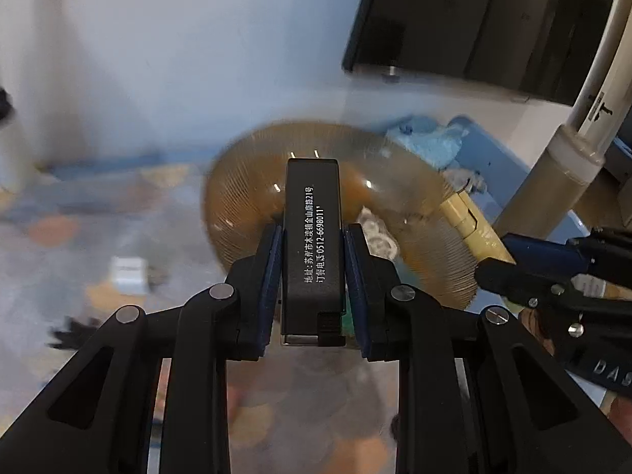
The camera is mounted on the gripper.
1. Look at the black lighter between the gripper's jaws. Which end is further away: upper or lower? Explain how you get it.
Ends: upper (315, 157); lower (313, 347)
Axis, lower to upper (right, down, forward): (0.00, -0.92, 0.38)
Result: Upper
